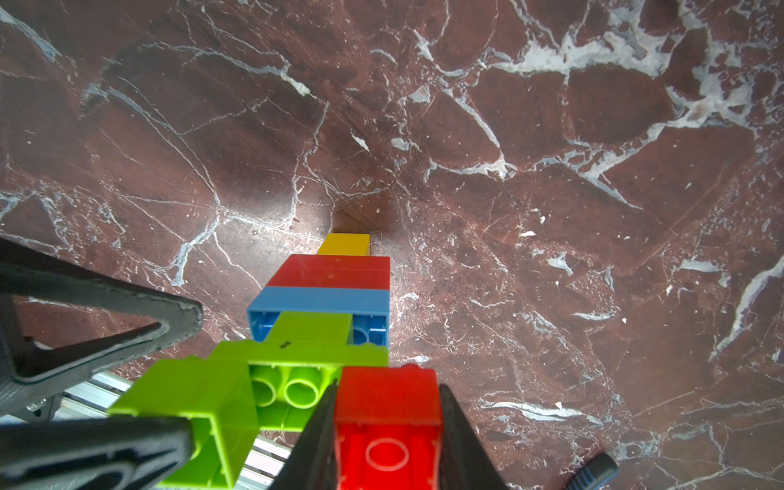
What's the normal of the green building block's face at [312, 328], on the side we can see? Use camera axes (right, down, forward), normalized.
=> [0.02, -0.92, -0.40]
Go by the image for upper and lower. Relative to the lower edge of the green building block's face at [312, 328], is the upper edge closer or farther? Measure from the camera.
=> farther
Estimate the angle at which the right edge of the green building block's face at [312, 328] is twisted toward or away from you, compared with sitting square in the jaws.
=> away from me by 1°
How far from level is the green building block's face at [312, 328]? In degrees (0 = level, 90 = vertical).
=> 88°
